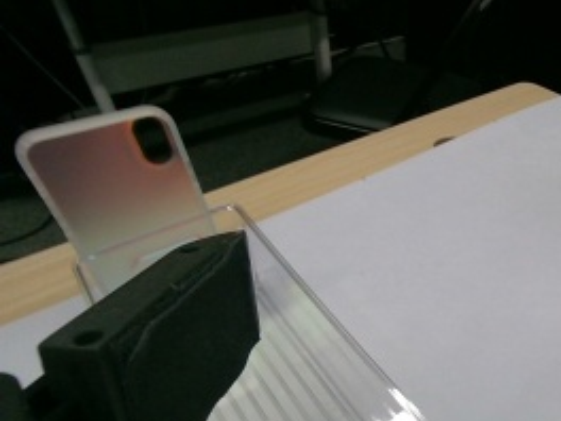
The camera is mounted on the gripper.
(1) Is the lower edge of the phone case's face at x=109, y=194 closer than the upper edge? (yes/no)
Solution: No
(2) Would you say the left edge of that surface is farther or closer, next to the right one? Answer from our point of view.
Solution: Closer
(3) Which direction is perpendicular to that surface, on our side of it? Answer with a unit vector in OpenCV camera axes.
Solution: (0.47, 0.41, -0.78)
